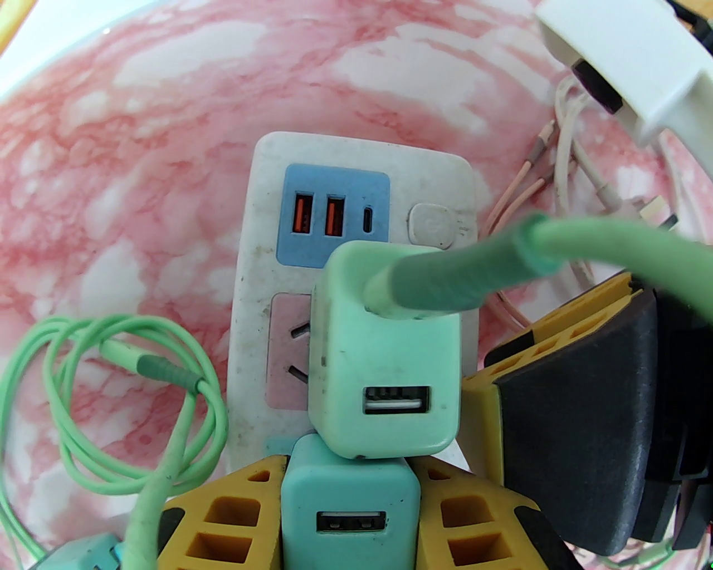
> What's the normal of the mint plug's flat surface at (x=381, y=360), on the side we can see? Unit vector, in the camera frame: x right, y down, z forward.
x=0.15, y=-0.21, z=-0.96
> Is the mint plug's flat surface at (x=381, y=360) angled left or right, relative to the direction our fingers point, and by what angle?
5 degrees right
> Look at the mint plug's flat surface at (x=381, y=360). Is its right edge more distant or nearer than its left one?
more distant
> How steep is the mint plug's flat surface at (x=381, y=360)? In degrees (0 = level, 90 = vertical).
2 degrees
